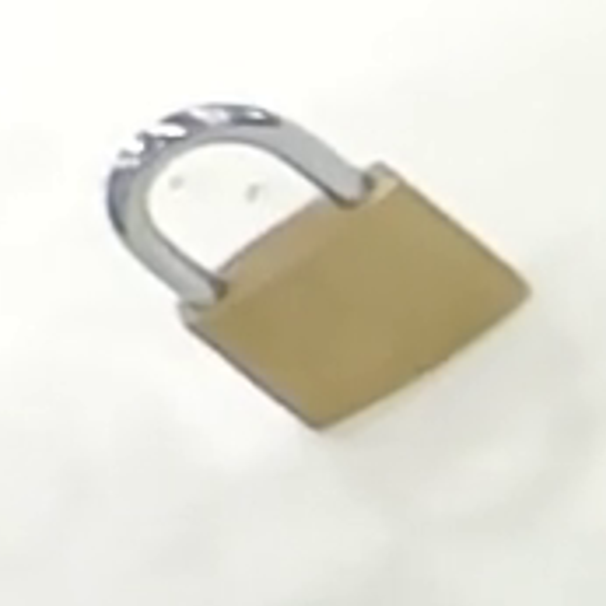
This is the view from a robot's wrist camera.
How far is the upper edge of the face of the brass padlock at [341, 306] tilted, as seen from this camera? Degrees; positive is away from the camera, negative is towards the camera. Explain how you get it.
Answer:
Normal (right, down, forward): (0.16, 0.47, -0.87)
Result: -29
